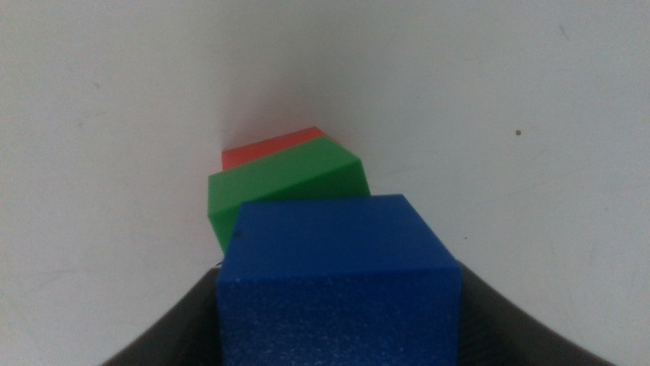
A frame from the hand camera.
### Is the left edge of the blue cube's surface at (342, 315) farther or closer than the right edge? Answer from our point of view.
closer

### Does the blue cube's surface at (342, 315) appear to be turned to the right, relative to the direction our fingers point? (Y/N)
Y

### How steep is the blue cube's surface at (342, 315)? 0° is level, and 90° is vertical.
8 degrees

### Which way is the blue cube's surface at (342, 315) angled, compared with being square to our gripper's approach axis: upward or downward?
up

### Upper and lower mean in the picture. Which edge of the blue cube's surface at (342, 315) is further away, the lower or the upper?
lower

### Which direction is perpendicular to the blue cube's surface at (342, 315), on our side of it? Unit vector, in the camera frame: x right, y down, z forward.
[0.21, 0.09, -0.97]

